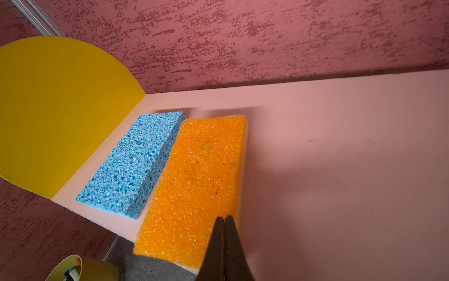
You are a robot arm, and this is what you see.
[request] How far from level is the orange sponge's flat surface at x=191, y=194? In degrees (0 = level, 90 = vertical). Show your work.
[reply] Normal (right, down, forward): (-0.26, -0.64, -0.72)
Up: (-0.28, -0.64, -0.72)
Result: 1 degree
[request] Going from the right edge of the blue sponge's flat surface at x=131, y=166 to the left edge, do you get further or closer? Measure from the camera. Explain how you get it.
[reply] Normal (right, down, forward): (-0.28, -0.63, -0.72)
Result: further
